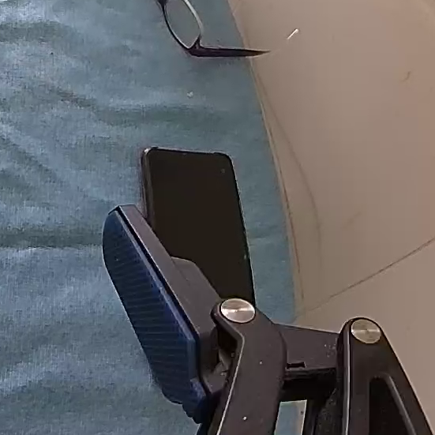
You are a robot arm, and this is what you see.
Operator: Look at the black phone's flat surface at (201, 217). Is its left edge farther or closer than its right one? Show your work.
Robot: Normal (right, down, forward): x=0.48, y=-0.39, z=-0.79
Result: closer
